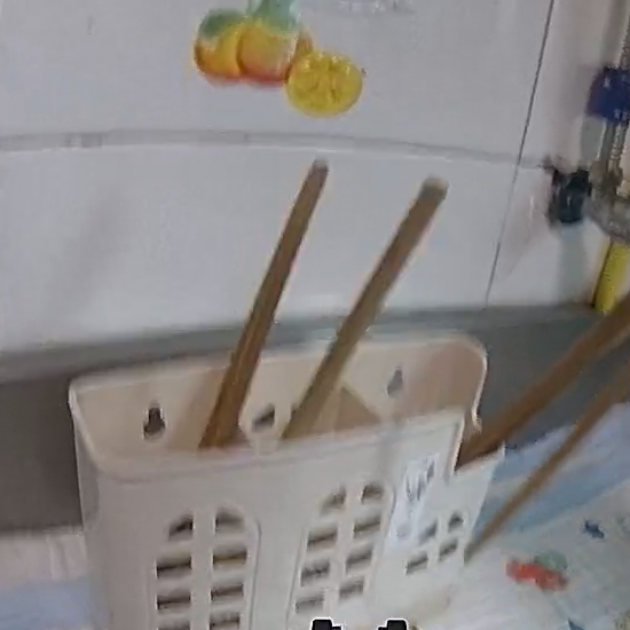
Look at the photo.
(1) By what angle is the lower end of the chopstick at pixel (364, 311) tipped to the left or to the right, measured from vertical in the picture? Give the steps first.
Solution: Ends: lower (290, 443); upper (439, 180)
Result: 30° to the left.
